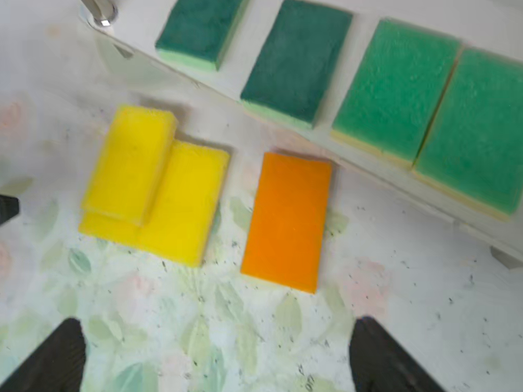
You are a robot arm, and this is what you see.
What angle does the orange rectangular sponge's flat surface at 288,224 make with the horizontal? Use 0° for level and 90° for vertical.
2 degrees
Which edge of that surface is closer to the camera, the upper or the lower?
the lower edge
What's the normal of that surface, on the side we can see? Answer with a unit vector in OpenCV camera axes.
[-0.10, -0.25, -0.96]
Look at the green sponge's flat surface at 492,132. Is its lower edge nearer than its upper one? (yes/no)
yes
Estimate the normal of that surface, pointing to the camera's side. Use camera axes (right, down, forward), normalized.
[-0.10, -0.23, -0.97]
